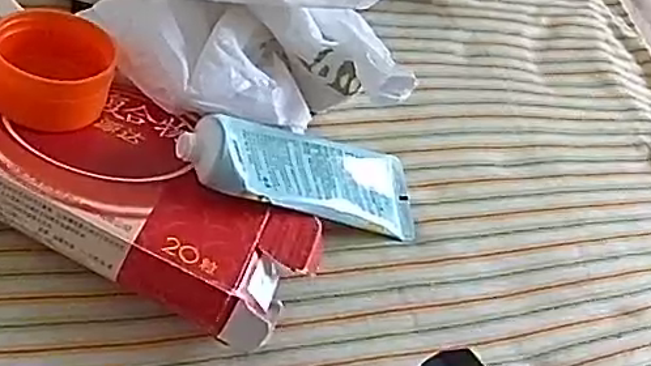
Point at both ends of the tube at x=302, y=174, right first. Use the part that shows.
x=423, y=208 and x=181, y=140
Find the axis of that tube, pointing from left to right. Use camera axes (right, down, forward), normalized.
(0.74, 0.21, 0.65)
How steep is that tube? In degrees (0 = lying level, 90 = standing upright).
20°
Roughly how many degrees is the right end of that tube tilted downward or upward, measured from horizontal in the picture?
16° down
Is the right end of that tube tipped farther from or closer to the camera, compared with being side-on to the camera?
farther
